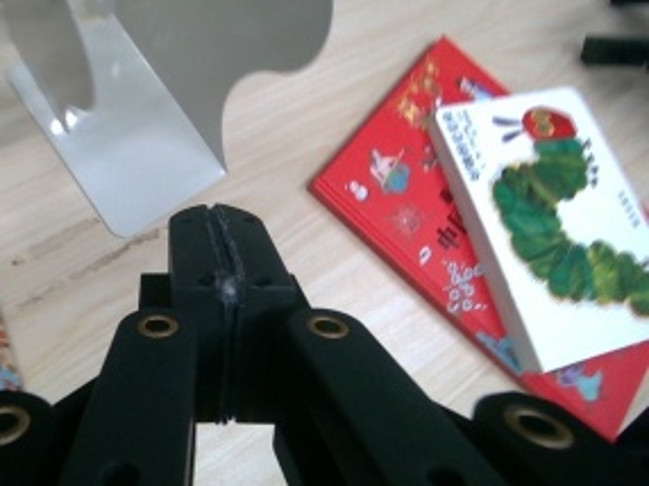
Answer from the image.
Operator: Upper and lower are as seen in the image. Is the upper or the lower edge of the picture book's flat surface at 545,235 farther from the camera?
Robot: Upper.
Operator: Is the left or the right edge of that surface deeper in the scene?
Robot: Right.
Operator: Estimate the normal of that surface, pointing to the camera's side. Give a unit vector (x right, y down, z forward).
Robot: [0.42, -0.25, -0.87]
